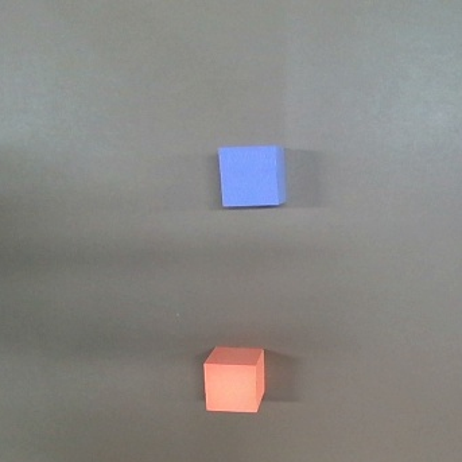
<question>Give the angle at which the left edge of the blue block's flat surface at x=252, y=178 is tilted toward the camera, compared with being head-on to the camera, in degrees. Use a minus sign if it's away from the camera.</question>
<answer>-13</answer>
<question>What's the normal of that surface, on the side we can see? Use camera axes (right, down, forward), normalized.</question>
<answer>(-0.26, 0.16, -0.95)</answer>
